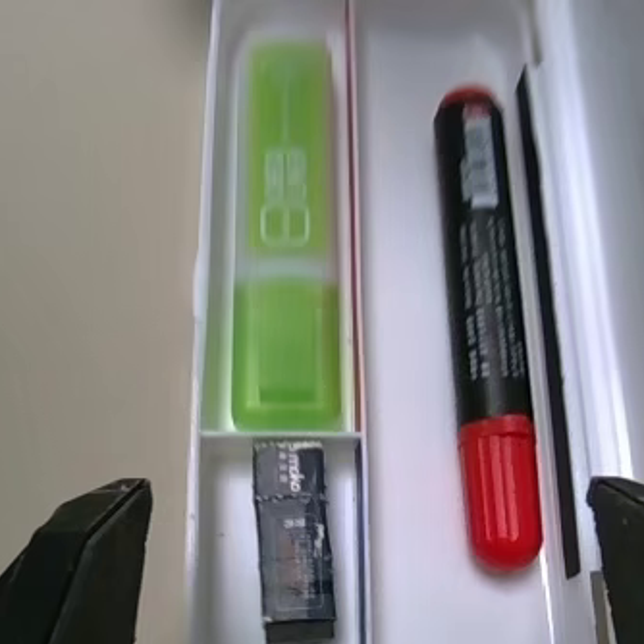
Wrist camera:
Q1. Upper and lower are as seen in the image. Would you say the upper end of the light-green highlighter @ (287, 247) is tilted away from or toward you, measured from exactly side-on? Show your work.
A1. Ends: upper (287, 40); lower (287, 431)
Axis, lower to upper (right, down, forward): [-0.01, -0.89, 0.45]
Result: Away.

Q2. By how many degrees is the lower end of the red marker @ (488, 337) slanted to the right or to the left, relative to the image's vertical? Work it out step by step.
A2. Ends: lower (510, 569); upper (462, 87)
Result: Right by 6°.

